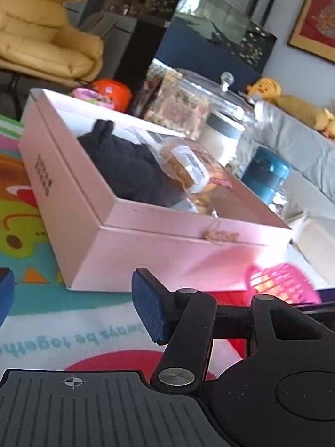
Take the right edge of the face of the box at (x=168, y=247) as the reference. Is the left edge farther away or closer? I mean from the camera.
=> Closer.
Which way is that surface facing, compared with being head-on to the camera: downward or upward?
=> Down.
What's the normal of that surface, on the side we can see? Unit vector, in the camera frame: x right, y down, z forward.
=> [0.49, 0.57, -0.66]
